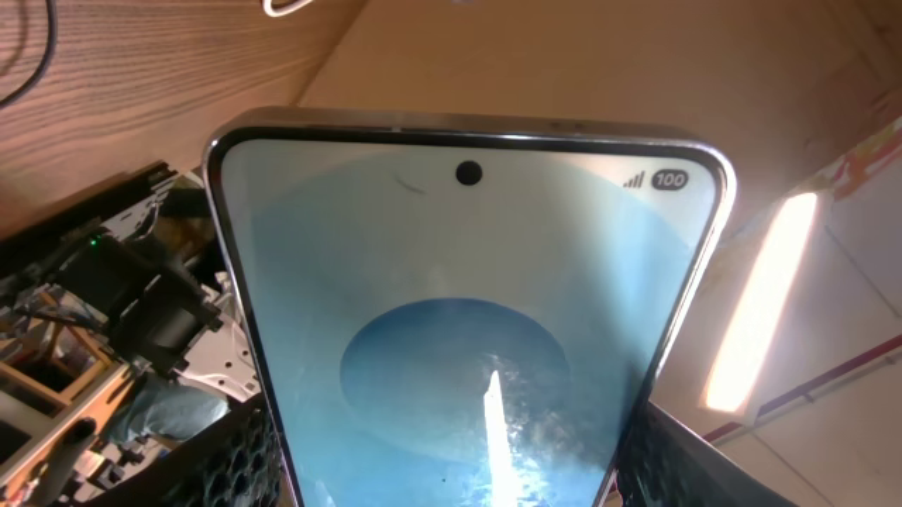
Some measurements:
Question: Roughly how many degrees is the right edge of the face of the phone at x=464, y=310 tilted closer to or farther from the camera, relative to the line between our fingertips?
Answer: Closer to the camera by 1 degree.

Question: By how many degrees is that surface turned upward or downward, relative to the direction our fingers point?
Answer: Downward by 3 degrees.

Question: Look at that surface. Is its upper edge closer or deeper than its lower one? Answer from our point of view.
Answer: Closer.

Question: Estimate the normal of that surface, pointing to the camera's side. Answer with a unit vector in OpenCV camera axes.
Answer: [-0.02, 0.48, -0.88]

